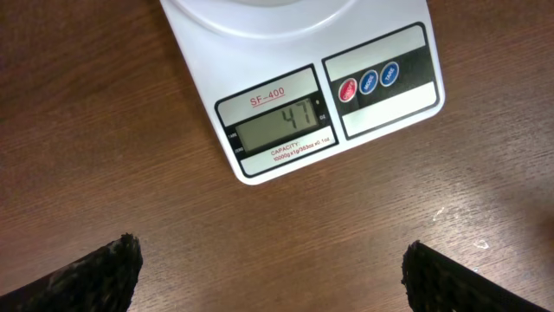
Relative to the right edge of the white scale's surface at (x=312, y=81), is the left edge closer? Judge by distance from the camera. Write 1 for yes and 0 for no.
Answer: 1
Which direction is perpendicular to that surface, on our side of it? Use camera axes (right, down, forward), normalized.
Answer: x=0.07, y=0.26, z=-0.96
